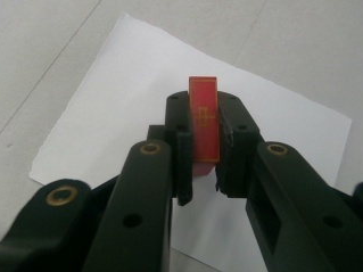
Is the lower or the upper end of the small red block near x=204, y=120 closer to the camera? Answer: Lower
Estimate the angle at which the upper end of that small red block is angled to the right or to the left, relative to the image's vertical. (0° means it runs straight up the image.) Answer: Left by 4 degrees
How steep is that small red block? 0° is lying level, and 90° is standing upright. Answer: 3 degrees
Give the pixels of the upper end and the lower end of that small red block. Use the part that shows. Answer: x=201, y=75 and x=208, y=163
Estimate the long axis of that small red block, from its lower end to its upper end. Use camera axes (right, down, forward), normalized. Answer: x=-0.05, y=-0.97, z=0.22
